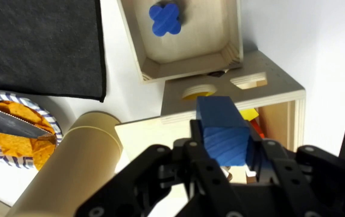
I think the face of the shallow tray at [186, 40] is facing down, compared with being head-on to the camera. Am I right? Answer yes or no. Yes
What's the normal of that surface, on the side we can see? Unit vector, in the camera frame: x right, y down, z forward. (-0.03, 0.53, -0.85)
